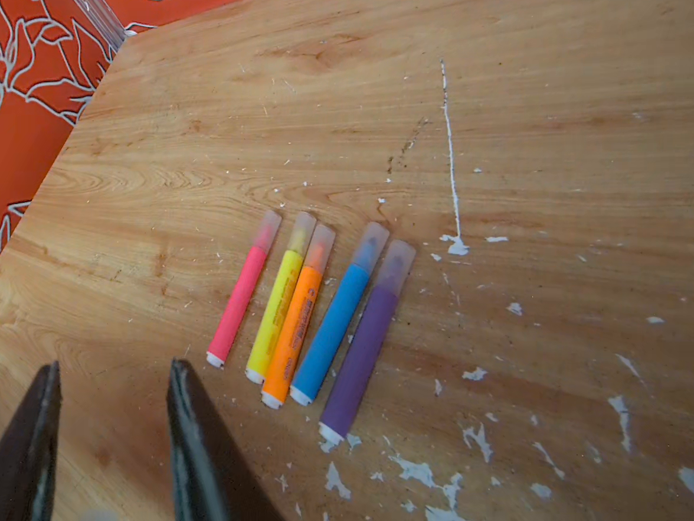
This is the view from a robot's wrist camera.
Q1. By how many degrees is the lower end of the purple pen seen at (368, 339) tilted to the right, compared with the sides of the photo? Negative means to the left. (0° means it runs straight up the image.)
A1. -21

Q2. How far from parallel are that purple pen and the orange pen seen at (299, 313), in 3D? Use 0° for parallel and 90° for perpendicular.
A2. 6°

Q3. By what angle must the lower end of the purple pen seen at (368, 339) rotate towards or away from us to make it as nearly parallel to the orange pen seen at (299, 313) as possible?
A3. turn it towards us by 2°

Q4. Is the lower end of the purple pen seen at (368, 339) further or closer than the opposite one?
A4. closer

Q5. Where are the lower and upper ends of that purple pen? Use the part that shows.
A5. (329, 442) and (405, 242)

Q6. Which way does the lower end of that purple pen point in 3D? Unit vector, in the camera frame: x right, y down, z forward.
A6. (-0.38, 0.85, -0.35)

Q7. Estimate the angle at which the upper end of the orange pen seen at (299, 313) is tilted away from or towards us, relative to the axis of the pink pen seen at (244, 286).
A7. away from us by 2°

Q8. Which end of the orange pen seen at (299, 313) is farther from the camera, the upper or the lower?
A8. the upper end

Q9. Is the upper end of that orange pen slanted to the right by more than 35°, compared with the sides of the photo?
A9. no

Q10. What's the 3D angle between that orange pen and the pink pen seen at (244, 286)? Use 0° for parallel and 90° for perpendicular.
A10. 2°

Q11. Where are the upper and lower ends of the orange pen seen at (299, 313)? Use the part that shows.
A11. (327, 225) and (270, 407)

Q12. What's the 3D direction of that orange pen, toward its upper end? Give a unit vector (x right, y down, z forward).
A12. (0.28, -0.88, 0.39)

